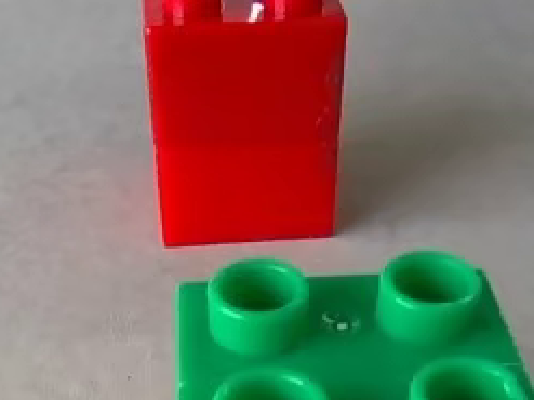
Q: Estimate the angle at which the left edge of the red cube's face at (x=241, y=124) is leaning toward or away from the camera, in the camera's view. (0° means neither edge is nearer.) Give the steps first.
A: Normal (right, down, forward): x=0.13, y=0.46, z=-0.88
Result: 6° toward the camera
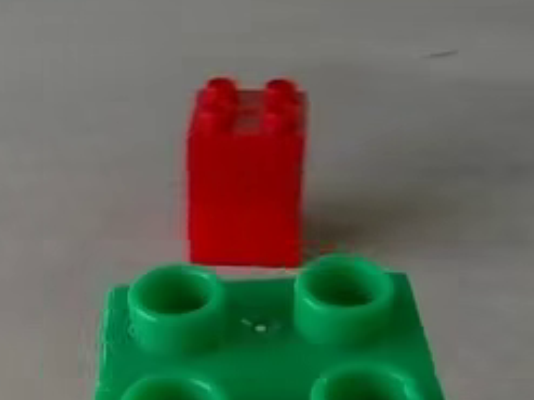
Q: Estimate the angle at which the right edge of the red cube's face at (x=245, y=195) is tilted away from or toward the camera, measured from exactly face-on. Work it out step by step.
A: Normal (right, down, forward): x=-0.01, y=0.38, z=-0.93
Result: 2° toward the camera
